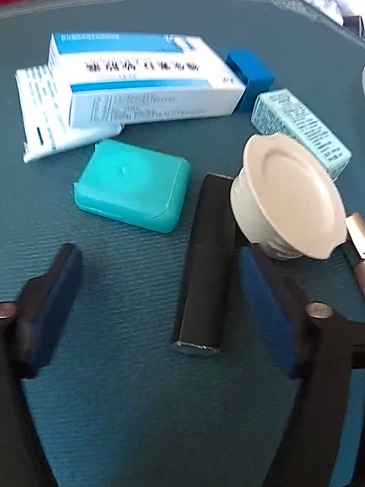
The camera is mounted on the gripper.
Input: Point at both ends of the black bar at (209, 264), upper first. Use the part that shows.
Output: (219, 174) and (195, 353)
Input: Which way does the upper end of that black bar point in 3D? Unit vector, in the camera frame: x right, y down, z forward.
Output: x=0.15, y=-0.86, z=0.49
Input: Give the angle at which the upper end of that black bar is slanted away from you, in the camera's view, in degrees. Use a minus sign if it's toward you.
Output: 29
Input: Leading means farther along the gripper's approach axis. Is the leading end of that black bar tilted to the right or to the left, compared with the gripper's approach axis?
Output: right
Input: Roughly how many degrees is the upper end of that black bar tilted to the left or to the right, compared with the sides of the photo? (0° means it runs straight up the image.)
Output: right by 7°
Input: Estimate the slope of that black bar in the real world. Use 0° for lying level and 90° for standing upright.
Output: 0°
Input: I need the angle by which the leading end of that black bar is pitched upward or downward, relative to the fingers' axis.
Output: up by 32°
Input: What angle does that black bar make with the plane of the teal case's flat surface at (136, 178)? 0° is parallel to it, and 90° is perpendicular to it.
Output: 2°
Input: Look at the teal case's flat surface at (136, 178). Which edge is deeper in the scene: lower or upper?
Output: upper
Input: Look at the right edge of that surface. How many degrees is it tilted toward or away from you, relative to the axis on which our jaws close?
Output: away by 3°
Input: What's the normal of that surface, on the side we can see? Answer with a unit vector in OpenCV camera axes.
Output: x=0.13, y=-0.44, z=-0.89
